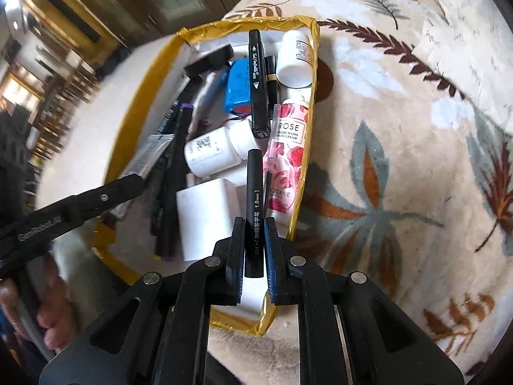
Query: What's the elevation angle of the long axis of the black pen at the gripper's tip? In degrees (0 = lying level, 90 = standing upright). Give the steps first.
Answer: Ends: lower (254, 278); upper (255, 148)
Axis, upper to lower (right, down, forward): x=-0.01, y=0.96, z=-0.27
Up: x=-0.34, y=-0.22, z=-0.92
Result: 2°.
